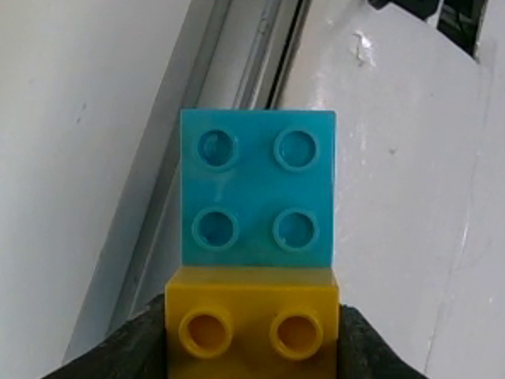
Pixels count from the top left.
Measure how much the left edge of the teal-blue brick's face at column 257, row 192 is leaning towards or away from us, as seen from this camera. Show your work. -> Normal (right, down, forward): [-0.05, -0.07, -1.00]
Result: Away by 3 degrees.
